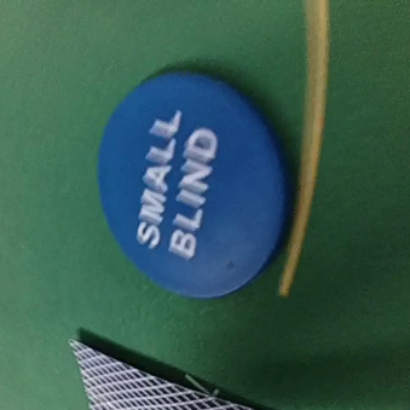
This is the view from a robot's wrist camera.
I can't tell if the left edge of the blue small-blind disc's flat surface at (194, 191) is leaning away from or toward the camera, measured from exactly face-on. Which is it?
Away from the camera
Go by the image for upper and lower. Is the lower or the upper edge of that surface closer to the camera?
The upper edge
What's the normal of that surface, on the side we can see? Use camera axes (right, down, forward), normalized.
(-0.53, 0.23, -0.81)
